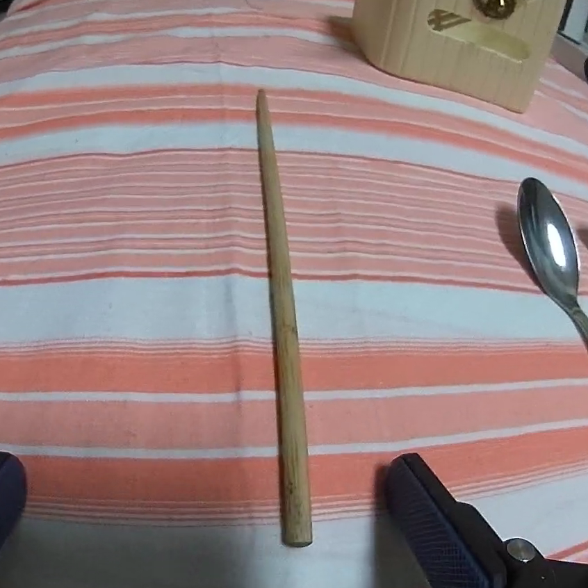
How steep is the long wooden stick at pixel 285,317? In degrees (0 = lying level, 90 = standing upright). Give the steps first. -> Ends: lower 296,546; upper 257,90
Axis, upper to lower (right, down, forward): x=0.08, y=0.78, z=-0.62
Up: x=0.17, y=-0.62, z=-0.77
Result: 0°
